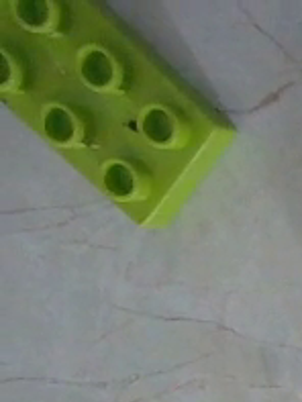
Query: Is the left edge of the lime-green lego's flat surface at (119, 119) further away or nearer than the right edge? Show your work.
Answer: Normal (right, down, forward): x=-0.52, y=0.02, z=-0.86
Result: Further away
